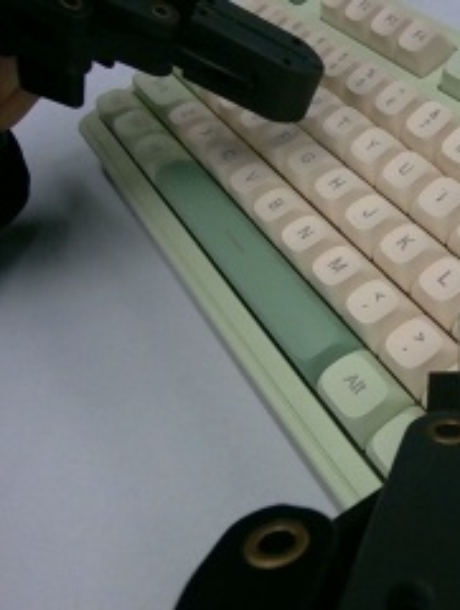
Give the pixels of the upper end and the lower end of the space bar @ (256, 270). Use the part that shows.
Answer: (167, 164) and (337, 365)
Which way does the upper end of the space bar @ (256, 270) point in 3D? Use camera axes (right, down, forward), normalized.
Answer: (-0.41, -0.58, 0.71)
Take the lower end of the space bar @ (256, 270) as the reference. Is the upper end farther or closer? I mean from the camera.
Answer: Farther
